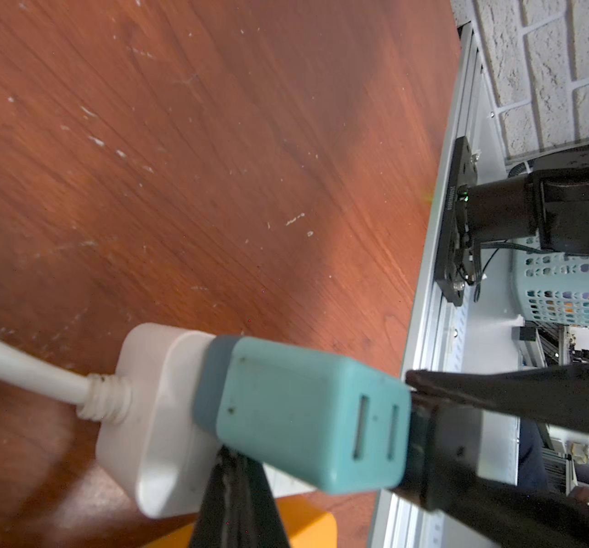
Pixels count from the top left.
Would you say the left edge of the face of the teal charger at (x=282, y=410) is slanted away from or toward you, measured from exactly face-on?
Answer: away
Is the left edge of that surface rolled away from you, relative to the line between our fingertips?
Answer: yes
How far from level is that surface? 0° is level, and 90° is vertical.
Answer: 78°
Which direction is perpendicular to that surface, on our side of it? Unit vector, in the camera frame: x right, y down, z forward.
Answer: [-0.40, -0.39, -0.83]
